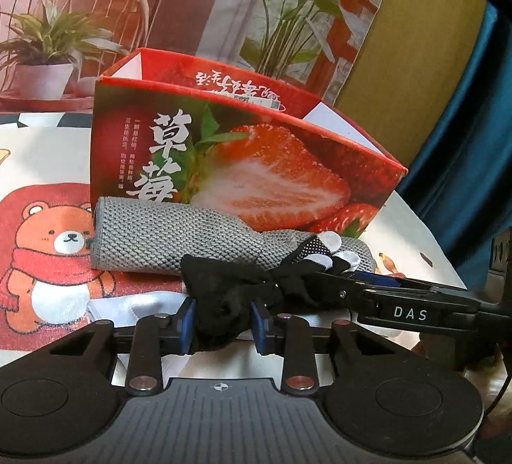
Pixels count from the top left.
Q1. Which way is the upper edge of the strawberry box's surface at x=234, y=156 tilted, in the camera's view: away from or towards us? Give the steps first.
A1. Normal (right, down, forward): (0.22, 0.69, -0.69)
Result: towards

